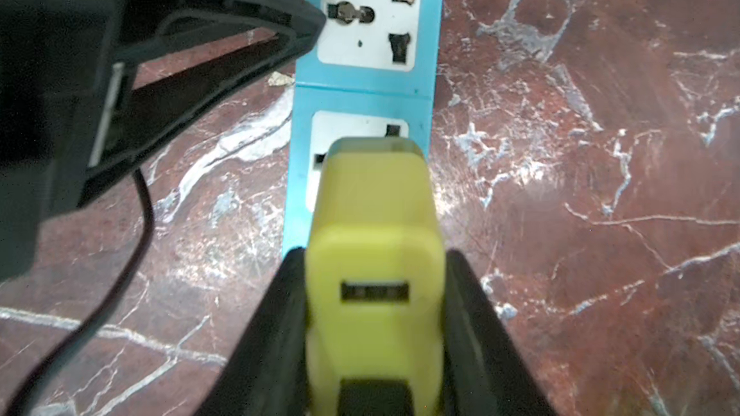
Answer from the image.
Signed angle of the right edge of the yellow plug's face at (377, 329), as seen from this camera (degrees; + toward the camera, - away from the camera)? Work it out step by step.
Normal (right, down, forward): x=-0.03, y=0.42, z=-0.91
Result: 1
